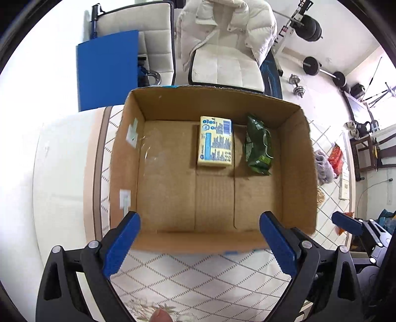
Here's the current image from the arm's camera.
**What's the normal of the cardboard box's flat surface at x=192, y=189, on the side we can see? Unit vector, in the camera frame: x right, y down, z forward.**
x=0.07, y=-0.21, z=-0.97

